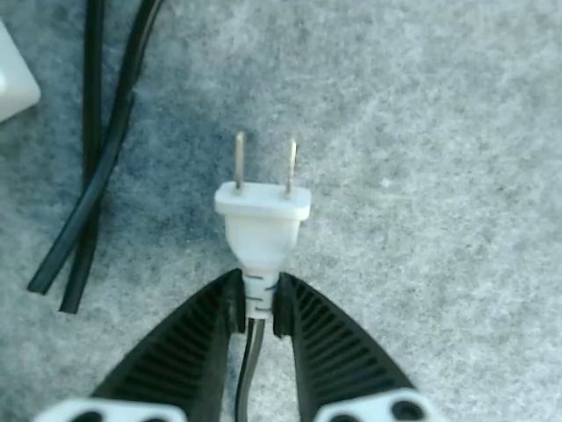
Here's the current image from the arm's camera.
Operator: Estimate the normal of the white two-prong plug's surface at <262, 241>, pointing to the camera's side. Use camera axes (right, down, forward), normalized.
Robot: [-0.04, 0.44, -0.90]
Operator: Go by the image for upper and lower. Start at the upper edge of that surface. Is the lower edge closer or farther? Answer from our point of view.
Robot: Farther
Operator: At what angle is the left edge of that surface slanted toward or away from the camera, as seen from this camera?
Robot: 5° away from the camera
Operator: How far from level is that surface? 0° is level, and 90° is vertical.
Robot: 22°
